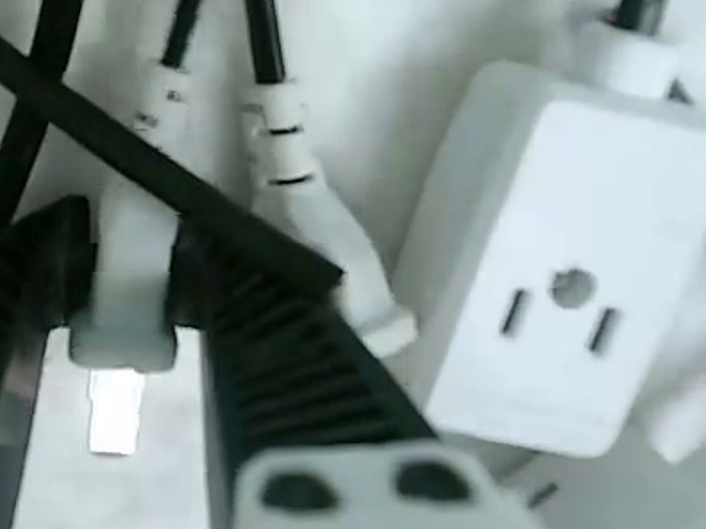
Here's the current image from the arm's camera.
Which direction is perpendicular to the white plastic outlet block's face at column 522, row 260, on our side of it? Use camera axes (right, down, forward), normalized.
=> x=0.18, y=0.40, z=-0.90
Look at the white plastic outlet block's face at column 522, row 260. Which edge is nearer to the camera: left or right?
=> left
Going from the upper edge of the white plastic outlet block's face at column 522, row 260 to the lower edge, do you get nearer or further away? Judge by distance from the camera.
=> further away
